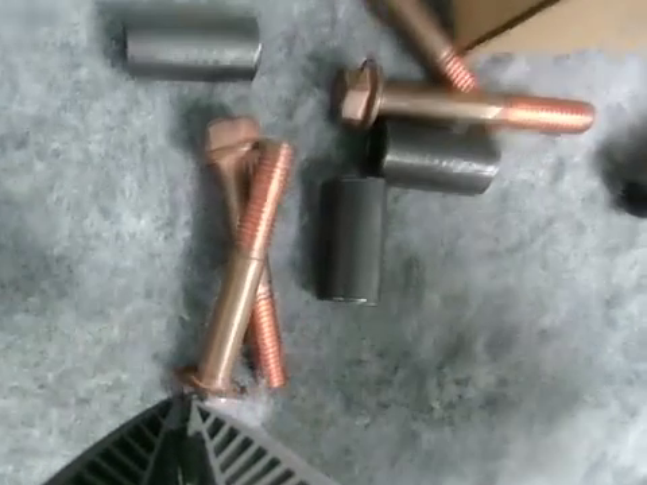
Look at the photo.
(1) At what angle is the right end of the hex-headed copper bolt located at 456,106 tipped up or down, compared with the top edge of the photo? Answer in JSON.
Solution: {"direction": "down", "degrees": 6}
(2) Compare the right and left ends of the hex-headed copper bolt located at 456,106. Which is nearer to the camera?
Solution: the left end
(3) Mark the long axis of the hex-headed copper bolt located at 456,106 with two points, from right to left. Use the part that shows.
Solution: 593,120 and 333,94
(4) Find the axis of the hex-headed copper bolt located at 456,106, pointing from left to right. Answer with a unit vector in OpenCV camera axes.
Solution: [0.94, 0.07, 0.32]
